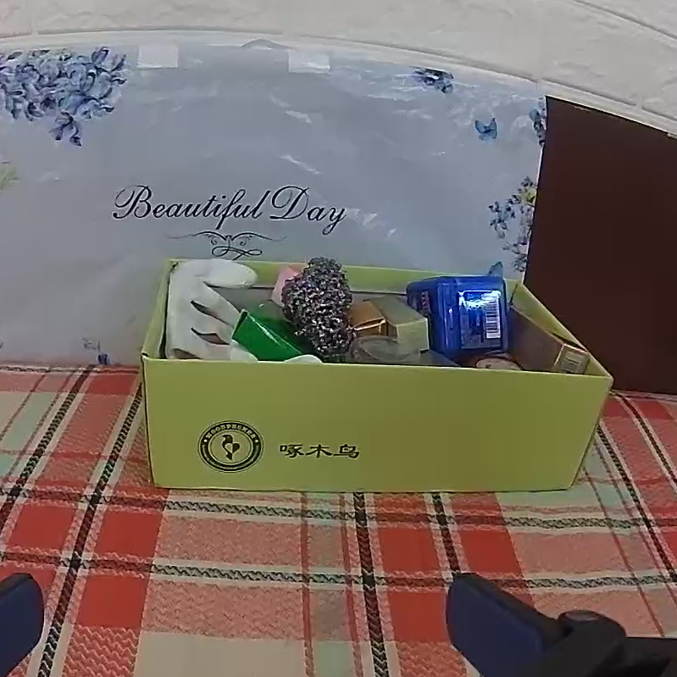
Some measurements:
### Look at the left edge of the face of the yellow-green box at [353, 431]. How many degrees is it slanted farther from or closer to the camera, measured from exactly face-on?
closer by 11 deg

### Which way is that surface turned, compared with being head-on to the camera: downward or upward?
down

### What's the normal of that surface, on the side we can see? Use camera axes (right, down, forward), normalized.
[0.14, 0.47, -0.87]

